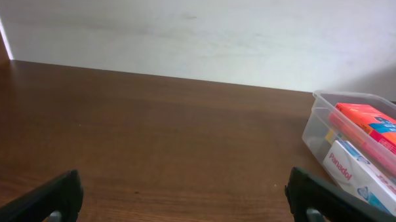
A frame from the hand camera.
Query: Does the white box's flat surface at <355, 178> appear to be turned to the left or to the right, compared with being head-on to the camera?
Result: To the left
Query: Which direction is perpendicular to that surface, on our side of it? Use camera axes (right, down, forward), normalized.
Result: (-0.99, -0.03, -0.14)
